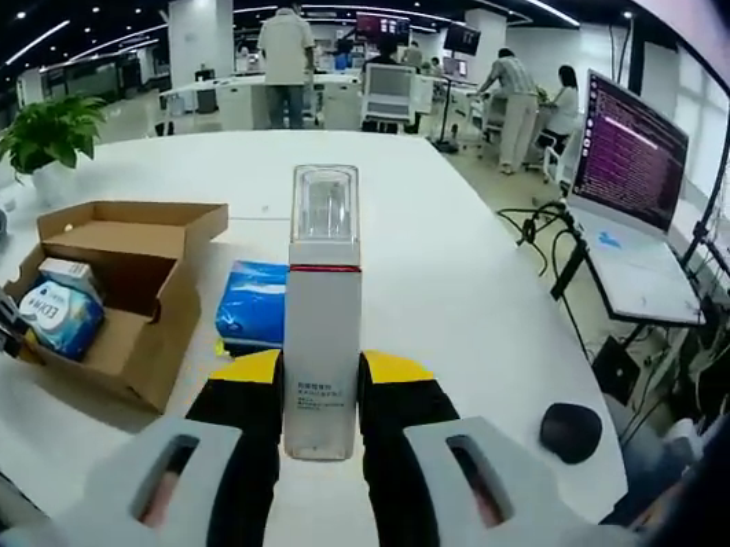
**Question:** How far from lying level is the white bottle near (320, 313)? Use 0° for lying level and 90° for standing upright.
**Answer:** 42 degrees

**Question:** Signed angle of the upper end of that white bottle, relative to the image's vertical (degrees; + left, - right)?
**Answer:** -1

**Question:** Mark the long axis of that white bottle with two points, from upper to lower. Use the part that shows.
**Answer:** (322, 164) and (317, 460)

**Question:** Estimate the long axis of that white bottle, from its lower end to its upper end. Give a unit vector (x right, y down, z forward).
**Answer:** x=-0.01, y=-1.00, z=0.08

